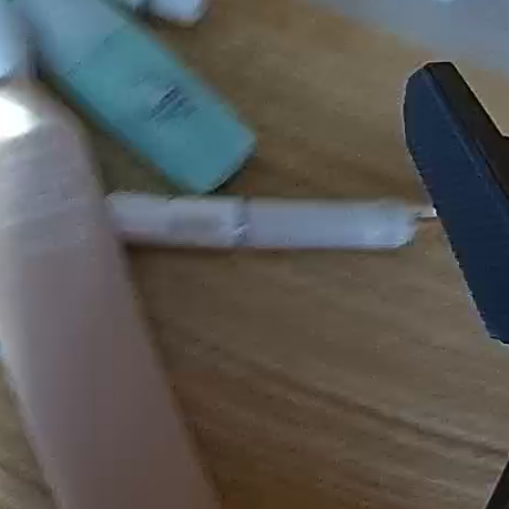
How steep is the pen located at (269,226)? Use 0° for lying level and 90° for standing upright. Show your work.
Ends: left (105,216); right (434,224)
Axis, right to left (right, down, forward): [-0.99, -0.04, -0.12]
Up: [0.09, -0.24, -0.97]
Result: 2 degrees
